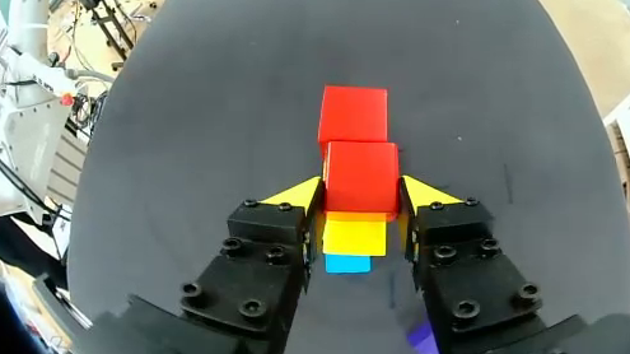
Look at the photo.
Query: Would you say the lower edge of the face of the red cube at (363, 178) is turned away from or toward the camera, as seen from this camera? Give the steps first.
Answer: Normal (right, down, forward): x=-0.14, y=-0.18, z=-0.97
Result: toward
